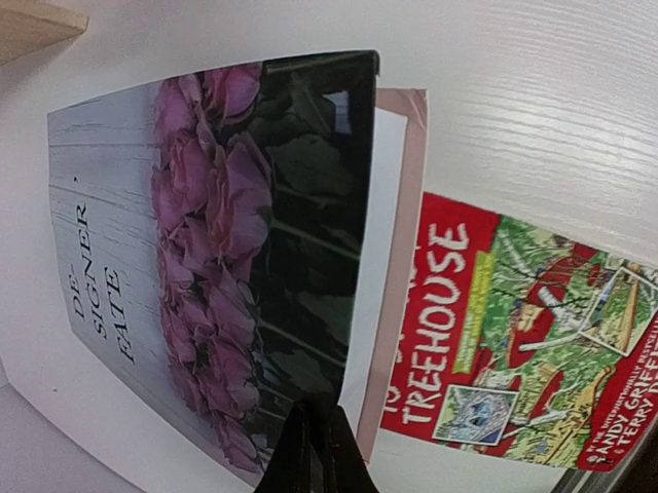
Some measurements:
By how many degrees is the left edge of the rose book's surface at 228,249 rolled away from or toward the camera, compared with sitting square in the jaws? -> Away from the camera by 33 deg.
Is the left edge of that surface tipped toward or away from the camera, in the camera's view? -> Away from the camera.
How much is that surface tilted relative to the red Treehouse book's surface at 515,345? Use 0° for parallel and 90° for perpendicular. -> 16 deg.
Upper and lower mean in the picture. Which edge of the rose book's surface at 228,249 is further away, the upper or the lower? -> The lower edge.
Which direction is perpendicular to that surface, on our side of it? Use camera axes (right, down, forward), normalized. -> x=-0.52, y=0.23, z=-0.82
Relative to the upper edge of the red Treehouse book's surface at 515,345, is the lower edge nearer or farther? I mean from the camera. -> Farther.
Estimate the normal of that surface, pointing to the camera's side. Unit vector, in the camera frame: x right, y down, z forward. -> x=-0.27, y=0.25, z=-0.93
